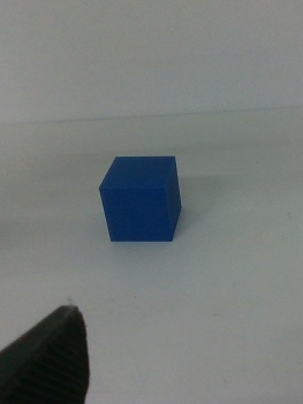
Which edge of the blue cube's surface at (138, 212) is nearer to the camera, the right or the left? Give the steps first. Normal (right, down, forward): x=-0.14, y=0.60, z=-0.79
Result: right
